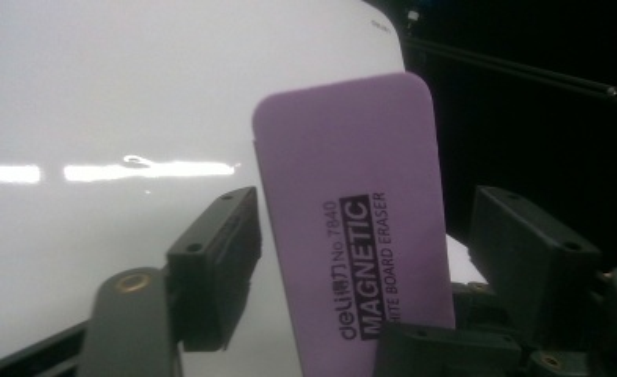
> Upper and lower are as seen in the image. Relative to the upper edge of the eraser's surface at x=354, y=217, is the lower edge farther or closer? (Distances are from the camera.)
Farther.
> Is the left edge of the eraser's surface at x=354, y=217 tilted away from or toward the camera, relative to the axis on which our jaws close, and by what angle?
Toward the camera by 4°.
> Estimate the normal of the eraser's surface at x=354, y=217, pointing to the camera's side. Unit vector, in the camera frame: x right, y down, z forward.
[-0.01, 0.17, -0.99]
